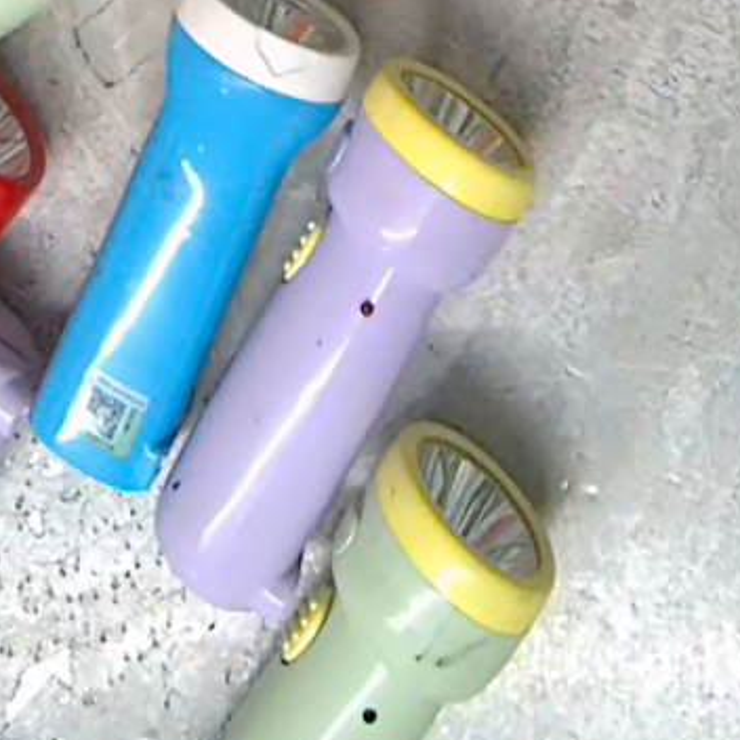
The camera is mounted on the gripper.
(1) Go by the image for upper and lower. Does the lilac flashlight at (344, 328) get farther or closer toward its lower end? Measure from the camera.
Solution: Farther.
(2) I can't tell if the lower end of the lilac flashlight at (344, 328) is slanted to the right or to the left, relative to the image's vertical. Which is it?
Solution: Left.
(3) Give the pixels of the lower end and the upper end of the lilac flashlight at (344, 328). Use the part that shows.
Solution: (196, 595) and (474, 93)
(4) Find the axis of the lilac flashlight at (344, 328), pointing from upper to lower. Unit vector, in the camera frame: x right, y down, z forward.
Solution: [-0.50, 0.74, 0.46]
